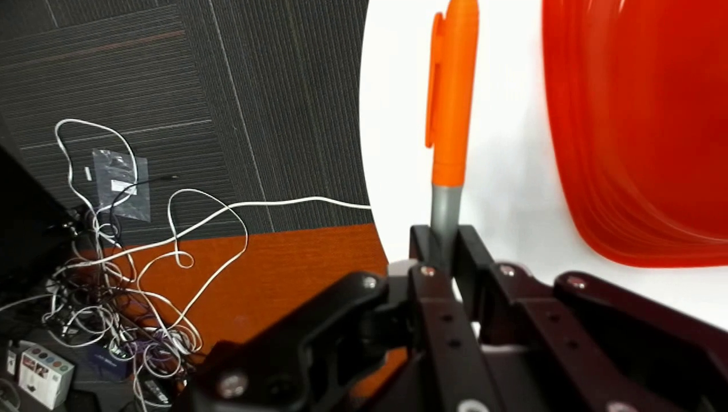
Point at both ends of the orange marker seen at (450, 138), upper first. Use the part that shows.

(458, 0) and (442, 262)

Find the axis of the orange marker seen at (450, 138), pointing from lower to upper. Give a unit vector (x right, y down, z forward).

(0.00, -0.95, -0.30)

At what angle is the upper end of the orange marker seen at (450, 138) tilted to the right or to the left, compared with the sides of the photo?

3° to the right

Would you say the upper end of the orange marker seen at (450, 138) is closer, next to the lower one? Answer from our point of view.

Yes

